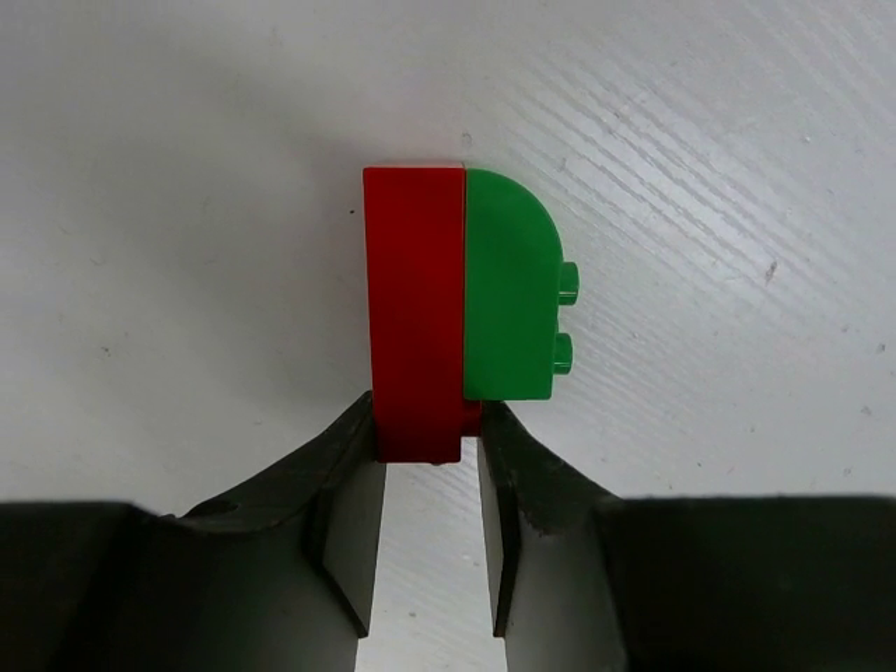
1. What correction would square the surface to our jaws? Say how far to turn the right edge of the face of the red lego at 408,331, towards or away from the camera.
0°
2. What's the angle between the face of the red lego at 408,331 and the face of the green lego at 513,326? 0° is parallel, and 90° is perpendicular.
3°
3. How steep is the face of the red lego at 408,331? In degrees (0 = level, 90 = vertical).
3°
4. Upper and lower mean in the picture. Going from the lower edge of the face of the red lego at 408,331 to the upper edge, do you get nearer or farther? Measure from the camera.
Nearer
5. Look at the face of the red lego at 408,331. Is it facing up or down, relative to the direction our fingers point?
Up
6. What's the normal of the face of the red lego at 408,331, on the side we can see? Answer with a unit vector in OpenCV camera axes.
[-0.01, 0.32, -0.95]
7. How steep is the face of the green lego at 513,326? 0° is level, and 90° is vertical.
1°
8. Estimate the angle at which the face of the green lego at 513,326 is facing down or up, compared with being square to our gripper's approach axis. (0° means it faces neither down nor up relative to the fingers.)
33° up
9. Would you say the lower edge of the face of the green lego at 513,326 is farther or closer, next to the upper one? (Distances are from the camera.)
Farther
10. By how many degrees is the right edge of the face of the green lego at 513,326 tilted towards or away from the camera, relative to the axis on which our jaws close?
2° away from the camera
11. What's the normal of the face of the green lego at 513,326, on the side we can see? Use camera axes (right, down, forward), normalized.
[0.03, 0.29, -0.96]
